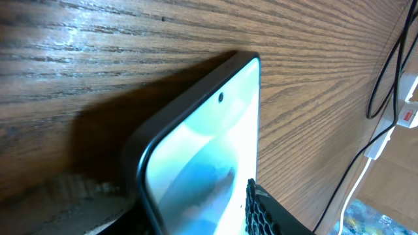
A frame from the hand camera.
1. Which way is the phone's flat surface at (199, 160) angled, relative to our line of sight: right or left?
right
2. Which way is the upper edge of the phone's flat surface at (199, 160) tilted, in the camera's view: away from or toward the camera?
toward the camera
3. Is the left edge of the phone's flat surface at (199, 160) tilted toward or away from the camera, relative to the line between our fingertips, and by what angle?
toward the camera by 50°
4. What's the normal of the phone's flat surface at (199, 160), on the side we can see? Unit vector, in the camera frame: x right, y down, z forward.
[0.76, 0.24, -0.61]
